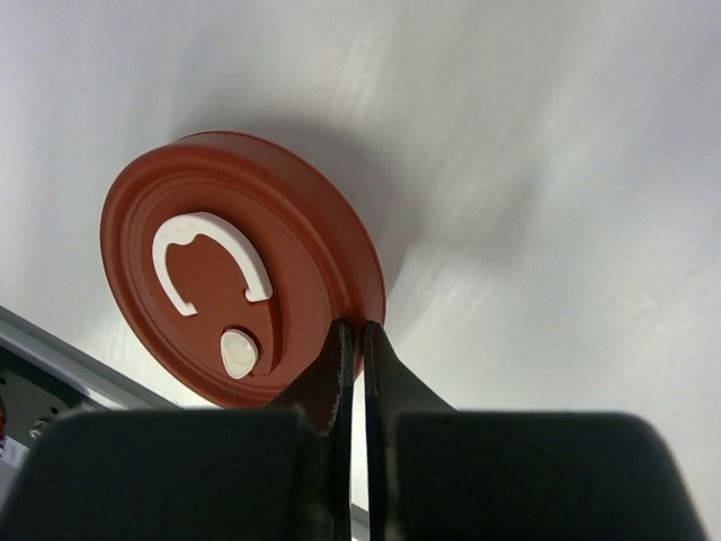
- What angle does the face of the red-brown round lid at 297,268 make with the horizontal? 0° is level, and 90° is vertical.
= 6 degrees
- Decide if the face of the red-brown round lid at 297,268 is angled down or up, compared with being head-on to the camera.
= Down
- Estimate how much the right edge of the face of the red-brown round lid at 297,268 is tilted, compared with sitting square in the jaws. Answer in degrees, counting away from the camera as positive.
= -20
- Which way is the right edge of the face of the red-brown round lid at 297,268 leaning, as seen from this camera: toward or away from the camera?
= Toward
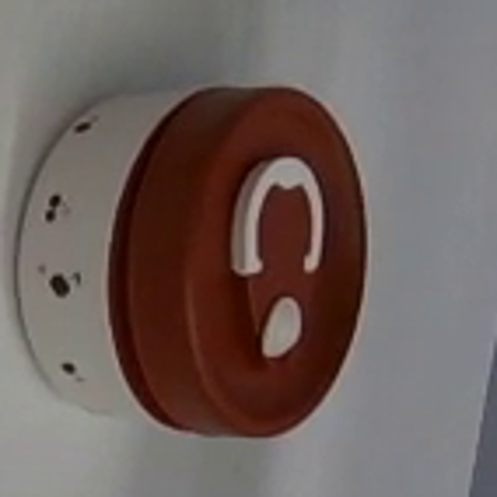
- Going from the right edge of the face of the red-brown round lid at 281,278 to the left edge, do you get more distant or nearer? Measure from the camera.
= Nearer
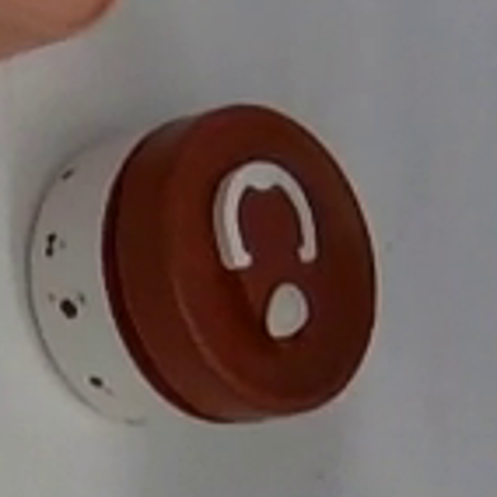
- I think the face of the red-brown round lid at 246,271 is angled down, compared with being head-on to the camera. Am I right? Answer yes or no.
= No
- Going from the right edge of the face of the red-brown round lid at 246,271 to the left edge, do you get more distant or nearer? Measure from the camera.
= Nearer
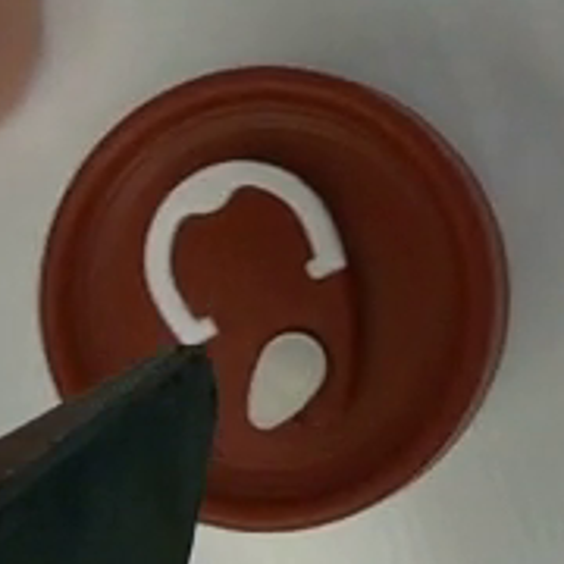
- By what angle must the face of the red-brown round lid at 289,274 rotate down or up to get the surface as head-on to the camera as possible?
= Turn it up by 1 degree
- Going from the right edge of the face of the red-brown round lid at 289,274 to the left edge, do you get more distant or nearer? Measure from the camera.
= More distant
